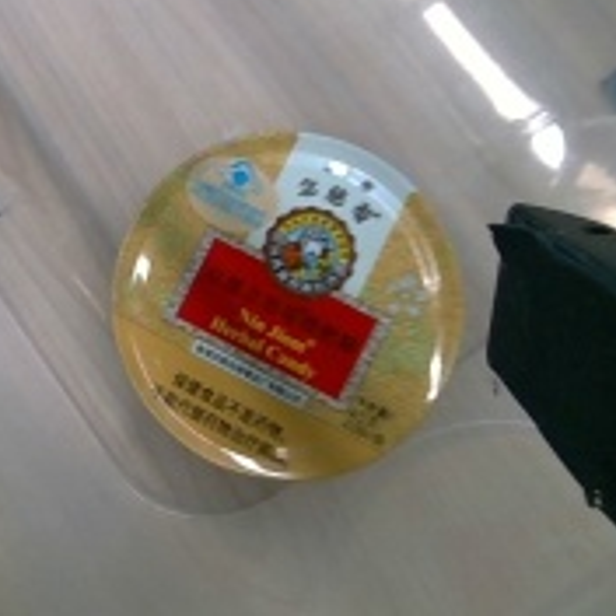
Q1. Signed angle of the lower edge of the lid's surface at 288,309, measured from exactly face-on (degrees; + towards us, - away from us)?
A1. -4

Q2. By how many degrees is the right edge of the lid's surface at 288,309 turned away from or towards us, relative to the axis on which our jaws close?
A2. towards by 7°

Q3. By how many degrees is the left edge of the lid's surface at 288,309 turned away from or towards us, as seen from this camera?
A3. towards by 3°

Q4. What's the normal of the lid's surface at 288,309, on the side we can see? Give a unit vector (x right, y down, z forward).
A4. [0.08, 0.06, -1.00]

